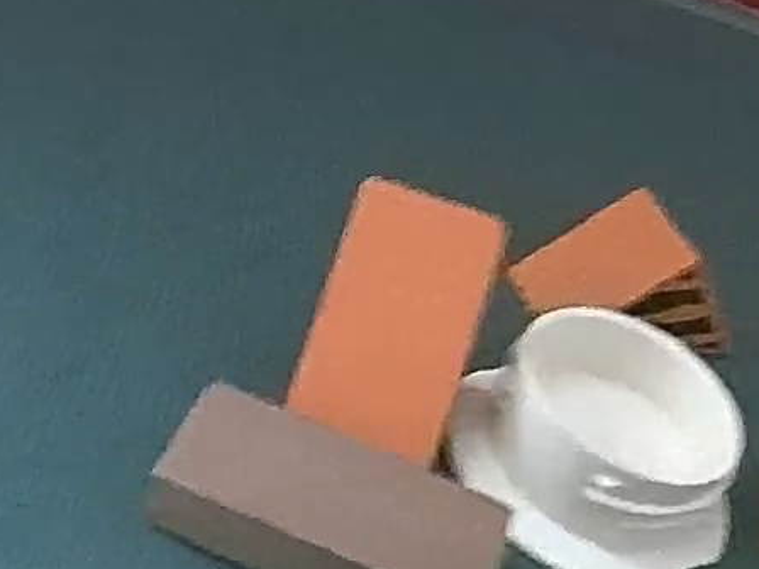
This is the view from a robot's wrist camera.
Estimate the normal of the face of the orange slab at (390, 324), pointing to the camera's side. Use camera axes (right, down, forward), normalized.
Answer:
x=0.06, y=-0.25, z=-0.97
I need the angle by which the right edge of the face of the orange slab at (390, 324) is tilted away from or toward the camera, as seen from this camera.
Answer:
4° away
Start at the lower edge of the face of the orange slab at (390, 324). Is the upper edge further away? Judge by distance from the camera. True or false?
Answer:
true
